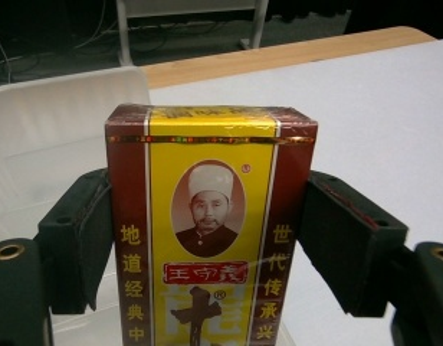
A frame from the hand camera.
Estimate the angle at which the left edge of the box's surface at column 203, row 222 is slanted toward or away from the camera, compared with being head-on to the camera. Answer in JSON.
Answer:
{"direction": "toward", "degrees": 6}
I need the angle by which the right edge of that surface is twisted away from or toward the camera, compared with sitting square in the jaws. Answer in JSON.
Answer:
{"direction": "none", "degrees": 0}
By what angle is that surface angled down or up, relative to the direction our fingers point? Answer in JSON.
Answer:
{"direction": "down", "degrees": 2}
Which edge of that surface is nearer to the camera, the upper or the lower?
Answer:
The upper edge.
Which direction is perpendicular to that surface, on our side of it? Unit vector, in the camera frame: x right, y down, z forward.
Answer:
[0.14, 0.33, -0.93]
